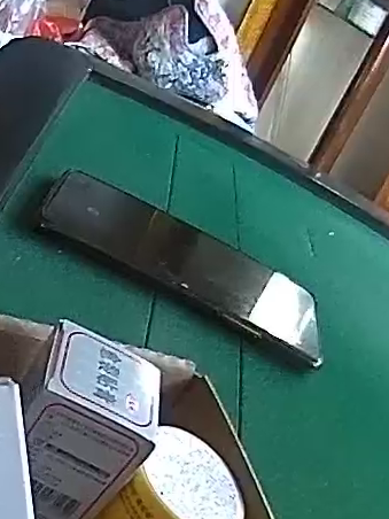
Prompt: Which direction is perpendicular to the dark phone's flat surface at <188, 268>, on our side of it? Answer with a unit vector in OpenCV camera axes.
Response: x=0.46, y=-0.77, z=-0.45

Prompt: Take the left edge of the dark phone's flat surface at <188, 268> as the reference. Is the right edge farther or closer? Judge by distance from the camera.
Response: farther

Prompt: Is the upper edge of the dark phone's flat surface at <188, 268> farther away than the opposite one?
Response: yes

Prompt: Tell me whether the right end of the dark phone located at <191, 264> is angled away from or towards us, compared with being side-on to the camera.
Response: away from us

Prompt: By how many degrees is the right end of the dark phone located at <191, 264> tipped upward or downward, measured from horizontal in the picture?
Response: downward by 28°

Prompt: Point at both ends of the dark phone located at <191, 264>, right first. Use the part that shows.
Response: <331, 342> and <46, 193>

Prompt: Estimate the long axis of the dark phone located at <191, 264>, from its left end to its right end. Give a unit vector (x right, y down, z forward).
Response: x=0.89, y=0.44, z=0.14

